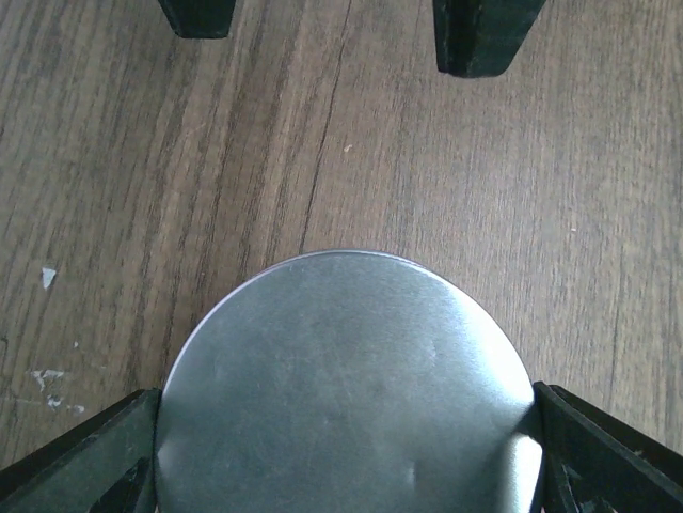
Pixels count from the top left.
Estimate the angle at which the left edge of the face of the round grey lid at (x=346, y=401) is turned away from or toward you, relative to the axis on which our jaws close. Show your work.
Normal (right, down, forward): [-0.04, -0.16, -0.99]
Line between the fingertips: [1.00, -0.01, -0.02]
Result: 1 deg away
